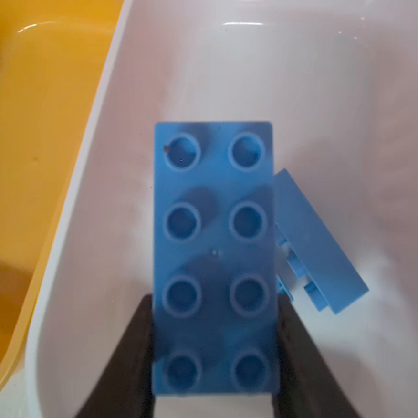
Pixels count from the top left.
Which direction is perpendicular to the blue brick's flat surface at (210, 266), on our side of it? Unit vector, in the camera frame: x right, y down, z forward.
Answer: [0.00, 0.10, -1.00]
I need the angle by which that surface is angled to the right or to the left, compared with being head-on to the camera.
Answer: 0°.
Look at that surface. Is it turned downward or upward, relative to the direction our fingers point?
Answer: Upward.
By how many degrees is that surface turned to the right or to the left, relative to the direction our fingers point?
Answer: To the left by 1°.
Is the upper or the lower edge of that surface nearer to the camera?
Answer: The upper edge.
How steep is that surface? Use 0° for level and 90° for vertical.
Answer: 15°.
